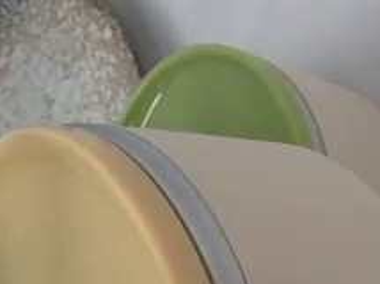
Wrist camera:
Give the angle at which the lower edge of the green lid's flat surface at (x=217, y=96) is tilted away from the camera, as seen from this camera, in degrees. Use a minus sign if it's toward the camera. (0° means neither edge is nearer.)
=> 2
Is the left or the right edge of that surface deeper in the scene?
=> the left edge
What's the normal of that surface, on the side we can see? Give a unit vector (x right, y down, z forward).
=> x=-0.74, y=0.07, z=-0.67
